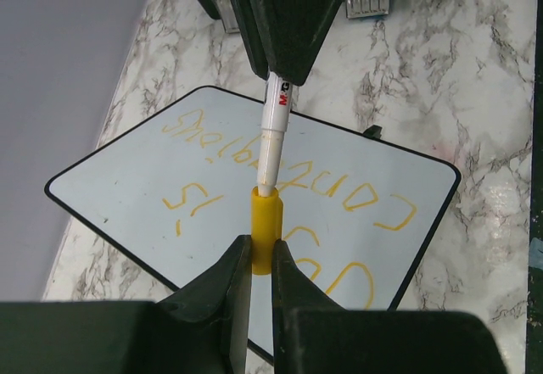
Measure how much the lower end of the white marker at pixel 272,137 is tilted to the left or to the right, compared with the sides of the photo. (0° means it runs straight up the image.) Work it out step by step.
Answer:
Ends: lower 264,196; upper 281,73
Result: to the left by 8 deg
